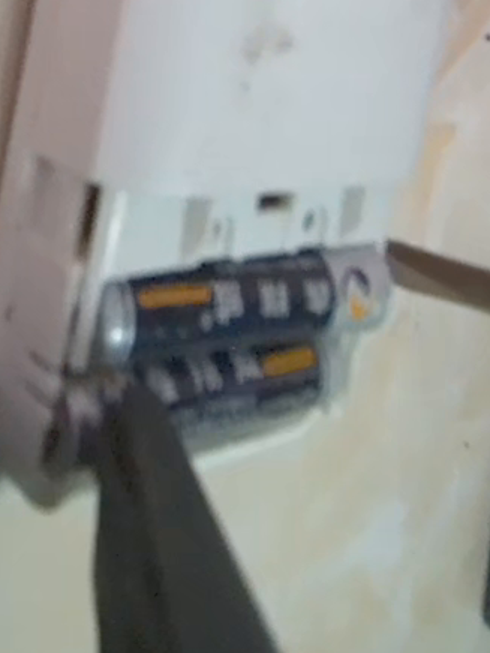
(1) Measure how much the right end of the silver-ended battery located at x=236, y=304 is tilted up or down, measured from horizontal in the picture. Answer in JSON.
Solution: {"direction": "up", "degrees": 9}
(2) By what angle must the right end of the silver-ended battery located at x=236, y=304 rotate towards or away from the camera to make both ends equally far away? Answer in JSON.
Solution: {"turn": "towards", "degrees": 46}
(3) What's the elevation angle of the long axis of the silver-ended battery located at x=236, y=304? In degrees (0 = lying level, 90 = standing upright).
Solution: 5 degrees
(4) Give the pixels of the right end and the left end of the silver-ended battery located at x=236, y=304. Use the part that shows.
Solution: x=390, y=280 and x=87, y=328
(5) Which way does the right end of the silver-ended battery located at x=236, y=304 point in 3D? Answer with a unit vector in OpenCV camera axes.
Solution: x=0.69, y=-0.13, z=0.71
